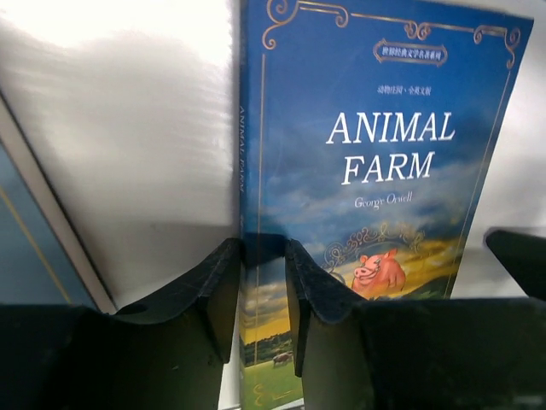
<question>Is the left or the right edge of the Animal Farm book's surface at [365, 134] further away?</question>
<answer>right</answer>
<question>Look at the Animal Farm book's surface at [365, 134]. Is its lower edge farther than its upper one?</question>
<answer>yes</answer>
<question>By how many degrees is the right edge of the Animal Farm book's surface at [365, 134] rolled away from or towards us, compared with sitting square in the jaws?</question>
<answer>away by 23 degrees</answer>
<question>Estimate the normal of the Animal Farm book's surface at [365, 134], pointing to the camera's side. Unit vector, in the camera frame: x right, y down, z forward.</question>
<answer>(0.38, 0.38, -0.84)</answer>
